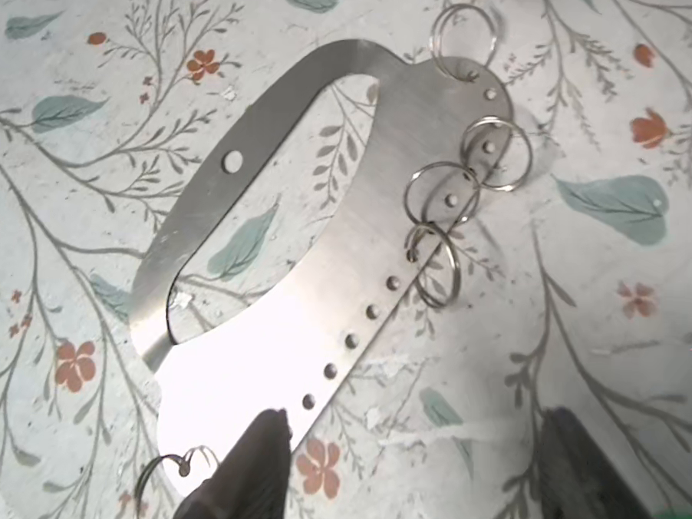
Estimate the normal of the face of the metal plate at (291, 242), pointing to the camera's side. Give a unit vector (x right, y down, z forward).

(-0.28, -0.13, -0.95)

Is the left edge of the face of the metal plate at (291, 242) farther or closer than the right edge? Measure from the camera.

farther

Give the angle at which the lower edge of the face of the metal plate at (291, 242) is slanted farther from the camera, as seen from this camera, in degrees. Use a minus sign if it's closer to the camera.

-10

